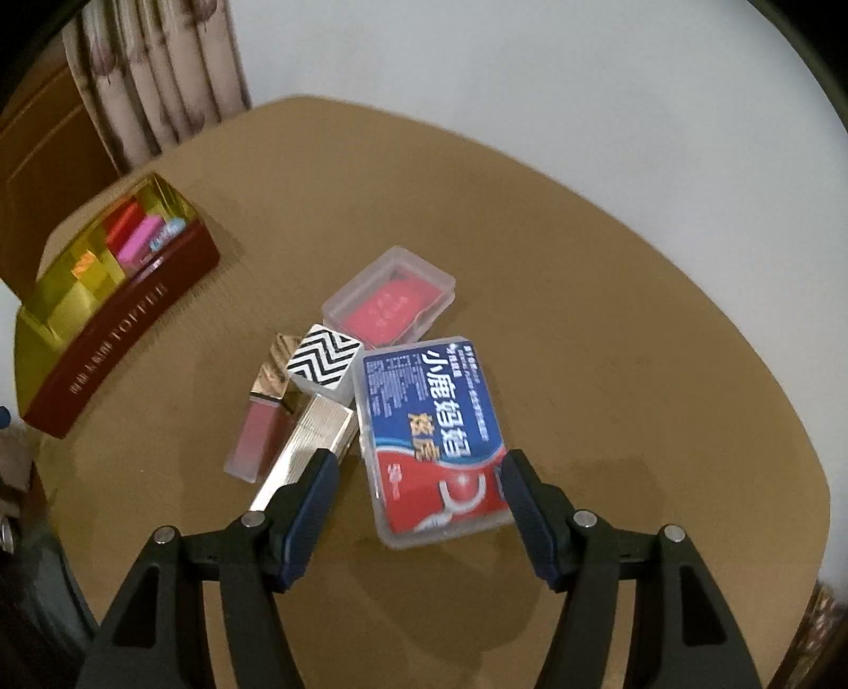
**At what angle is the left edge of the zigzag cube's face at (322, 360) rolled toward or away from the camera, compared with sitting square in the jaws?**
Toward by 2 degrees.

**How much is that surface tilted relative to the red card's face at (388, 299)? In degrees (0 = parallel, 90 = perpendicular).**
1 degree.

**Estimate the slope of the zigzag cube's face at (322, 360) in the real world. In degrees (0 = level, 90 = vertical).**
1 degree.

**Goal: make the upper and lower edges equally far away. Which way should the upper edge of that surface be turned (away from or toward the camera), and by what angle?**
Turn it toward the camera by 29 degrees.

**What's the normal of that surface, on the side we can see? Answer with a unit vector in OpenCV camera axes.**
x=0.06, y=-0.52, z=-0.85

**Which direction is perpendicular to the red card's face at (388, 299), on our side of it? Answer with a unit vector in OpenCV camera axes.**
x=0.05, y=-0.53, z=-0.85

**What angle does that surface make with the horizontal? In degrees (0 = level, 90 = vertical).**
1 degree.

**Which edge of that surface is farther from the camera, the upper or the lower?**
Upper.

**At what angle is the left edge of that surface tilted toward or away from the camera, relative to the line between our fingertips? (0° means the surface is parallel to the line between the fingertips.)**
Toward by 2 degrees.

